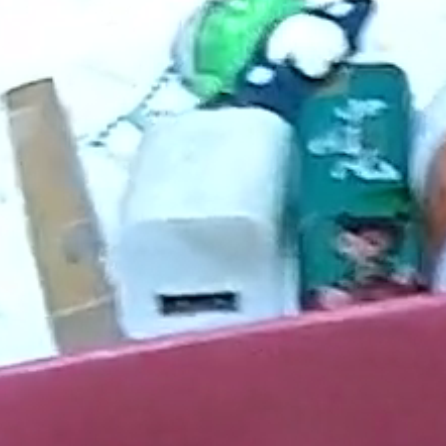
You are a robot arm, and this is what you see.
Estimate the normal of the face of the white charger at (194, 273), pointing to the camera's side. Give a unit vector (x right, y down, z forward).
[-0.12, 0.49, -0.86]
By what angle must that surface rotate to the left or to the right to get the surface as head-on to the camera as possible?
turn it 9° to the right
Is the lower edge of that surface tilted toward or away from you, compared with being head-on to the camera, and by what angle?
32° away from me
